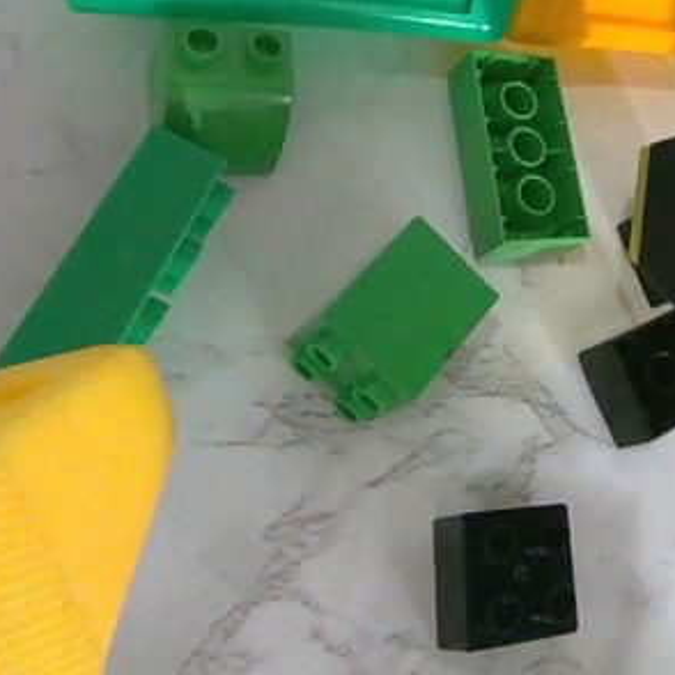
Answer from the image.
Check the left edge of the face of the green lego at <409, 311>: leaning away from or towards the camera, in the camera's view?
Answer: Towards.
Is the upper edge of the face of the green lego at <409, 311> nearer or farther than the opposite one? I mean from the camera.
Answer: Farther.
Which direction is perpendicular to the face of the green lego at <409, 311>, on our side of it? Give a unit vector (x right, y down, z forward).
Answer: [0.29, -0.21, -0.93]
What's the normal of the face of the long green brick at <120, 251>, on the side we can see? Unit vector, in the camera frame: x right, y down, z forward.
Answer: [0.25, -0.23, -0.94]
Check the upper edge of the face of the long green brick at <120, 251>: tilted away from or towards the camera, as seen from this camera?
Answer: Away.
